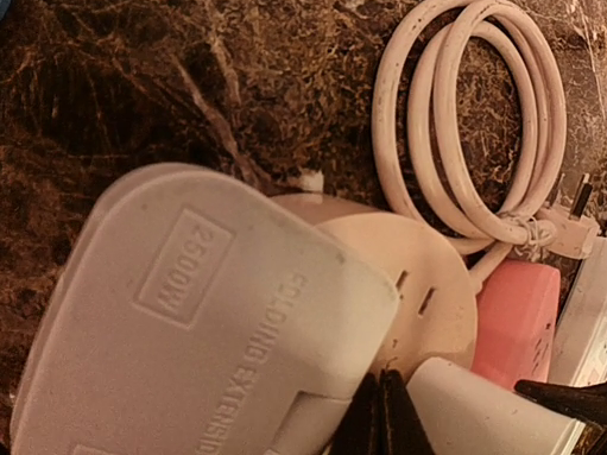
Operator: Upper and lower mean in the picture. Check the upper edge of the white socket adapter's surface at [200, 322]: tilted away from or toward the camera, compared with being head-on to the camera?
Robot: toward the camera
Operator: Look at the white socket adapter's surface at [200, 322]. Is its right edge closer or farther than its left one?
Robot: farther
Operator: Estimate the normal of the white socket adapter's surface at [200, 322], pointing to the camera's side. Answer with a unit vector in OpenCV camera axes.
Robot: [0.52, 0.18, -0.84]
